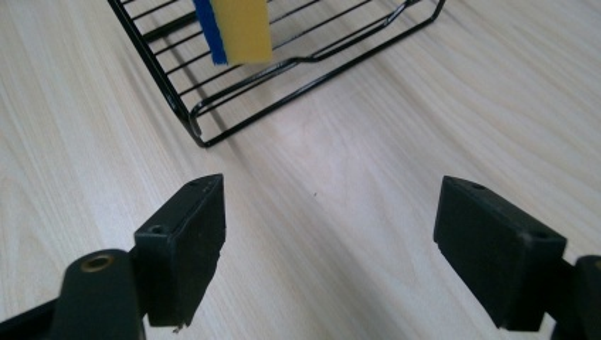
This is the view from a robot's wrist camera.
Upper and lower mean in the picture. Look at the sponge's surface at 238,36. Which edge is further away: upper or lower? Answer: The lower edge
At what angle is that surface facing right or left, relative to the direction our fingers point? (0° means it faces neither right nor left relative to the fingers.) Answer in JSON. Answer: {"direction": "right", "degrees": 4}
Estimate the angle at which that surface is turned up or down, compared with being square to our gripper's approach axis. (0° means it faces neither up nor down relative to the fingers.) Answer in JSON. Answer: {"direction": "down", "degrees": 44}
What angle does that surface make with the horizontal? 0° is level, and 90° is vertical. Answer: 85 deg
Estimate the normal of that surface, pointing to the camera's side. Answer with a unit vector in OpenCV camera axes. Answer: (0.05, 0.88, -0.47)
